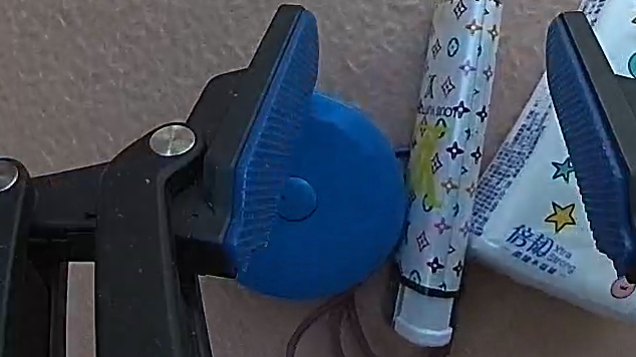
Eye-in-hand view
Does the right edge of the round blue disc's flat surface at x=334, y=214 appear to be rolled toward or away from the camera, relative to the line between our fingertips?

away from the camera

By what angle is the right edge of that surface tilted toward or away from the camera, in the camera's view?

2 degrees away from the camera

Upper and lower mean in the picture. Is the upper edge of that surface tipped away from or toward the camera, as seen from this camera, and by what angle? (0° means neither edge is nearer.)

13 degrees toward the camera

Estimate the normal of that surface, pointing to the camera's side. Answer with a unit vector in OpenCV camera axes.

(0.01, 0.16, -0.99)

